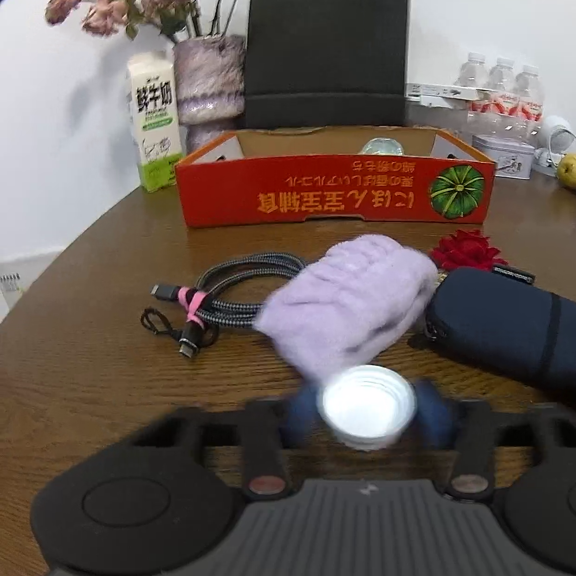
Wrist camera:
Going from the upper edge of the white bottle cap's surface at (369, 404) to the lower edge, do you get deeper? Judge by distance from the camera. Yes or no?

no

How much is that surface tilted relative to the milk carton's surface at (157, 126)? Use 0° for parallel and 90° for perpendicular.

87°

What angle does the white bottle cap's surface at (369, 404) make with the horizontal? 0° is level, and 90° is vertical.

4°

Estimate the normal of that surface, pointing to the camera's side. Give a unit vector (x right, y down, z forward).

[-0.13, -0.79, -0.61]

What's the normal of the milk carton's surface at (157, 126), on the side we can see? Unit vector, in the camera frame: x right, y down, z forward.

[0.56, 0.39, -0.73]

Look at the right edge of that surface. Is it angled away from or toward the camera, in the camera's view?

away from the camera

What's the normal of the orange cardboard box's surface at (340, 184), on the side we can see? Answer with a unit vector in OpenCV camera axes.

[-0.10, 0.59, -0.80]

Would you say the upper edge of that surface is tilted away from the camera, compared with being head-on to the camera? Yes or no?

no

